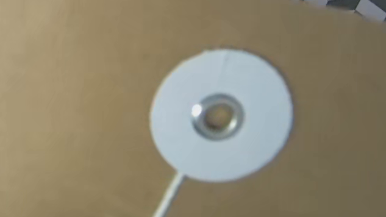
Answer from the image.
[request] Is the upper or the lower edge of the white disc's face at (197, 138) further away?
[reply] Lower.
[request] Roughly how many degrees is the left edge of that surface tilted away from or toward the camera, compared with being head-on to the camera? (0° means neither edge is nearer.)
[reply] 15° toward.
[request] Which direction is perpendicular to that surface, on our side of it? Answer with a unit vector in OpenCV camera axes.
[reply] (0.23, 0.36, -0.90)
